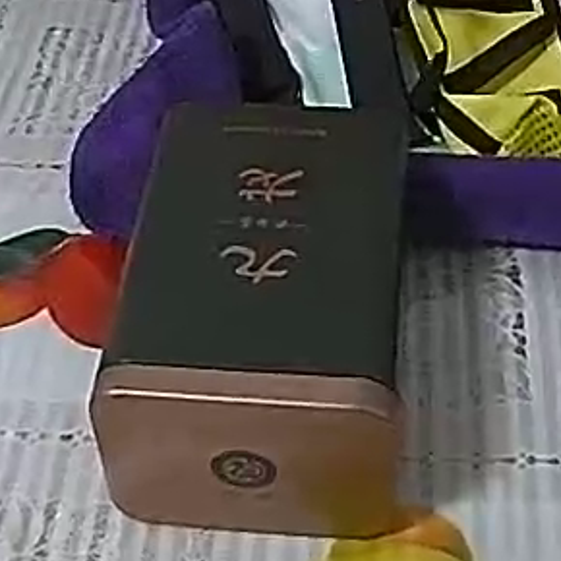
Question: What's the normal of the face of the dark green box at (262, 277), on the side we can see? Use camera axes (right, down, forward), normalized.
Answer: [-0.04, -0.68, -0.74]

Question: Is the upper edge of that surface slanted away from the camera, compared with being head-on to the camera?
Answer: Yes.

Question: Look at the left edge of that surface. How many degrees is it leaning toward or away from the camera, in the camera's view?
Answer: 4 degrees away from the camera.

